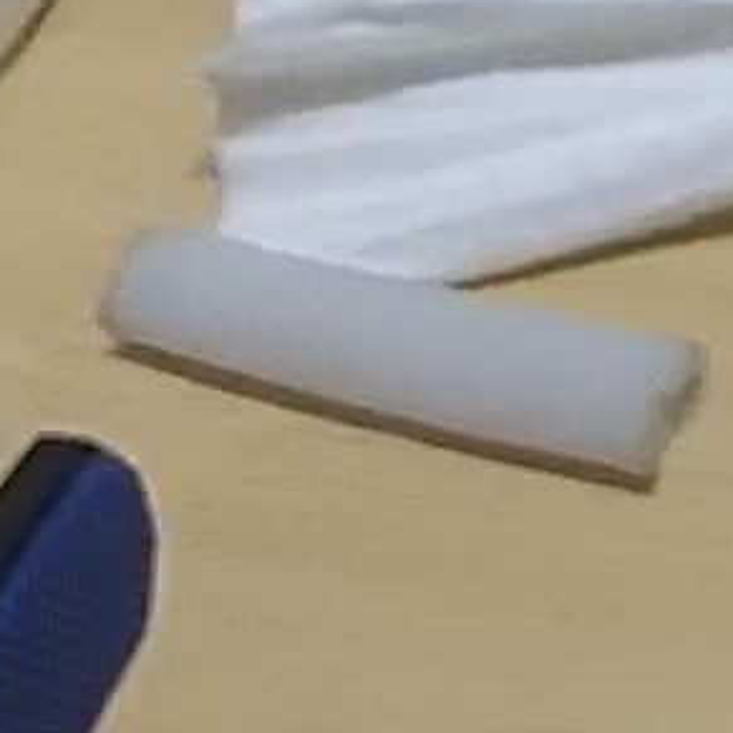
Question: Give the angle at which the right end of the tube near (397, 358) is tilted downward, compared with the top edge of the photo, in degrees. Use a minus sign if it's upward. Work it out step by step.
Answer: Ends: right (691, 430); left (106, 275)
Result: 15

